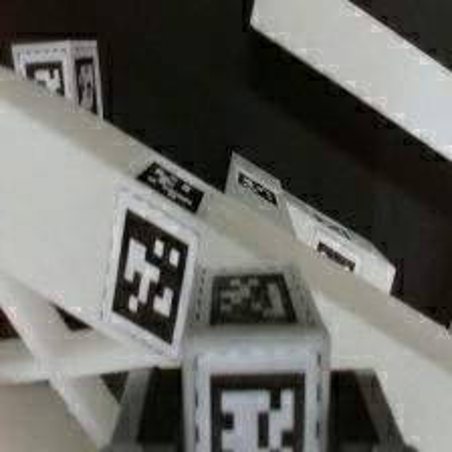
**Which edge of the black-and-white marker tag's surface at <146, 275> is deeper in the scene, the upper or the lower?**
Lower

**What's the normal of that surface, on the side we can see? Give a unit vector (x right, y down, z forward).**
[-0.05, 0.26, -0.97]

